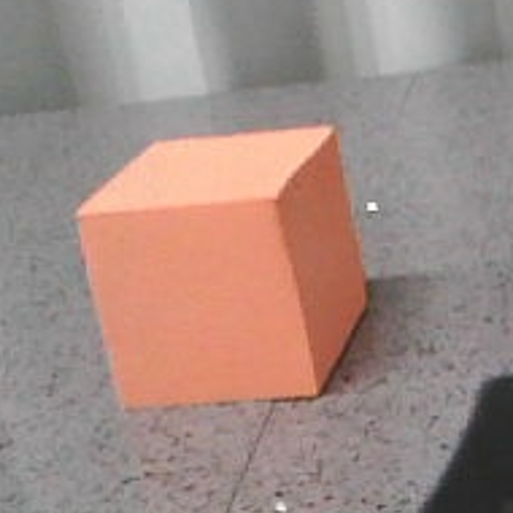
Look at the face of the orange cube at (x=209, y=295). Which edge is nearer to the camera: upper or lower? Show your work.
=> Normal (right, down, forward): (-0.28, 0.39, -0.88)
Result: upper
